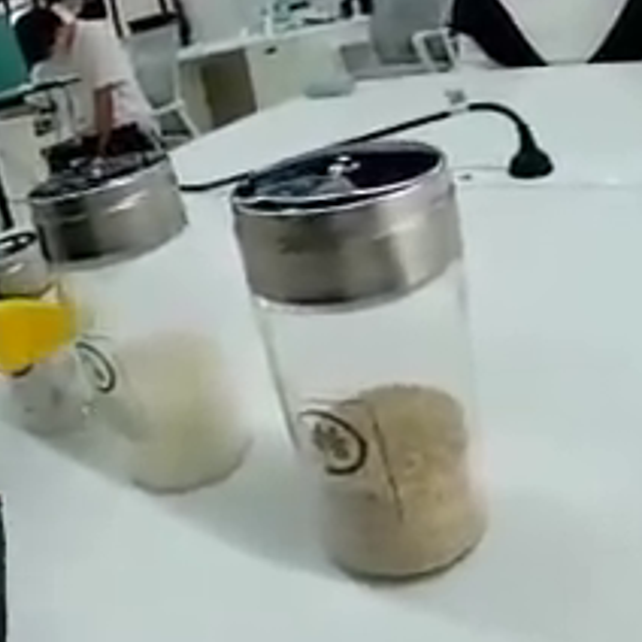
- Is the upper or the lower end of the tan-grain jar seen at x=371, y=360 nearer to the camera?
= The upper end.
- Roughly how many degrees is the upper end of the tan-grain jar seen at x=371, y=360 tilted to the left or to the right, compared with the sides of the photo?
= To the left by 10 degrees.
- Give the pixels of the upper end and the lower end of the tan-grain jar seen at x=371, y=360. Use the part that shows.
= x=332, y=139 and x=410, y=579
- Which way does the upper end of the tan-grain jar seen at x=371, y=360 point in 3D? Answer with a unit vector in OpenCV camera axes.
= (-0.18, -0.89, -0.41)
